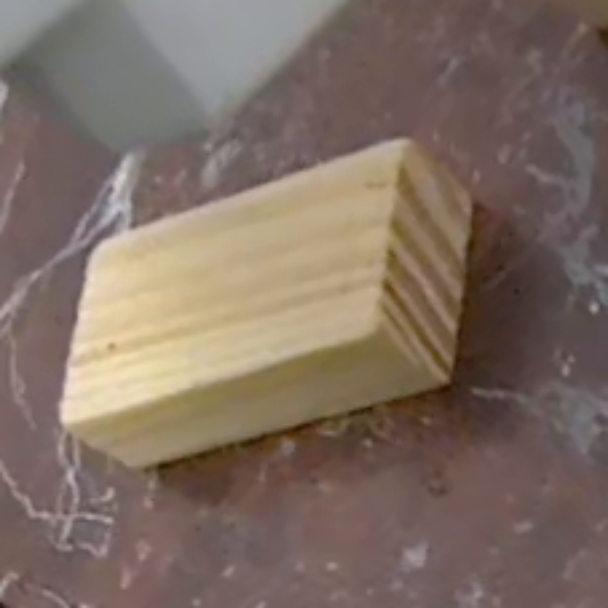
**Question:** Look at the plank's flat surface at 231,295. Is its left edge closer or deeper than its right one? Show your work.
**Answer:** Normal (right, down, forward): x=-0.69, y=-0.46, z=-0.55
Result: deeper

